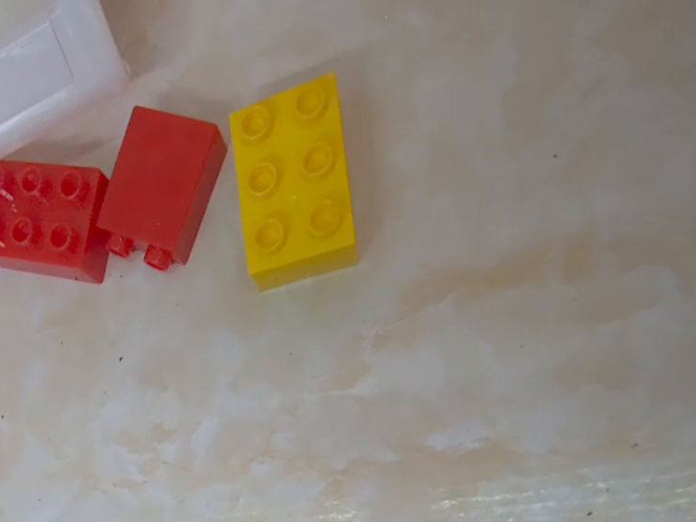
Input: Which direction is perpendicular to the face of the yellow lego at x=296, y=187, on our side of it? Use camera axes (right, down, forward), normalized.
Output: (-0.06, -0.30, -0.95)
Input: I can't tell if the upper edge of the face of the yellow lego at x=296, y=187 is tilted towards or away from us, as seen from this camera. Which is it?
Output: Away from us.
